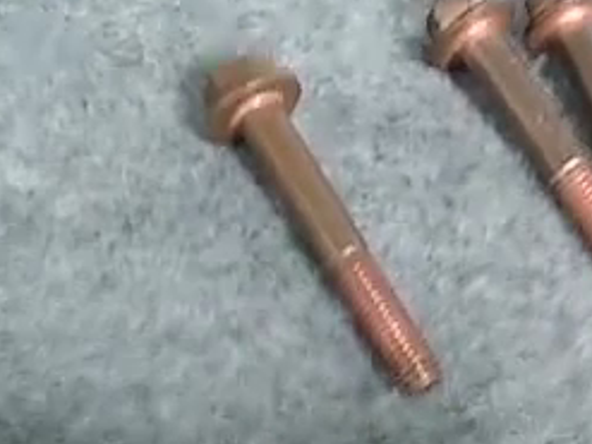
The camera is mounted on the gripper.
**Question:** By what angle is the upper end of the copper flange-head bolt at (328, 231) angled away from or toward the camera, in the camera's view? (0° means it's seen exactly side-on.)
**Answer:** 21° away

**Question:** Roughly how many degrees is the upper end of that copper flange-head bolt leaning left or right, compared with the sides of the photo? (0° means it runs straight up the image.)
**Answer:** 32° left

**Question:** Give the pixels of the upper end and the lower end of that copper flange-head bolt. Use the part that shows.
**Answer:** (225, 63) and (426, 391)

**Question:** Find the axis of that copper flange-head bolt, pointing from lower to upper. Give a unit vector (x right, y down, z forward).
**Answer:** [-0.49, -0.80, 0.36]

